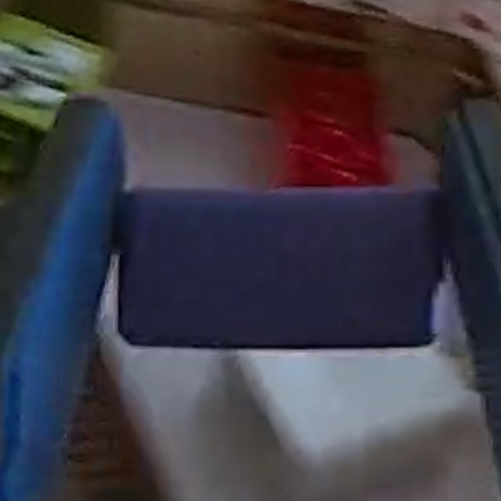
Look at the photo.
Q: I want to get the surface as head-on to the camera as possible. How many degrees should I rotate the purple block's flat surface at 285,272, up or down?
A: Turn it 3 degrees up
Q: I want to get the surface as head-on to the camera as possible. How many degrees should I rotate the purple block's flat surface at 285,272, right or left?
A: 0 degrees
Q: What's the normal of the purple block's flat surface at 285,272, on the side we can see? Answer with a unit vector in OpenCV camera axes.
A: (-0.04, 0.03, -1.00)
